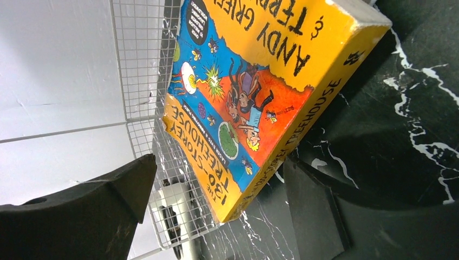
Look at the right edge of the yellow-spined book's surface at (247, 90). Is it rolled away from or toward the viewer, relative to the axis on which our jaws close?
toward
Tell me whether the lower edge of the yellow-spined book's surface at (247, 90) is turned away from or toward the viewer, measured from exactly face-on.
away
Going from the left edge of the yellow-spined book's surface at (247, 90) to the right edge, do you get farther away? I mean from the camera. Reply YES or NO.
NO
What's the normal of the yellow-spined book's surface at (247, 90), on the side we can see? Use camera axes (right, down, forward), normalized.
[-0.83, 0.19, -0.53]
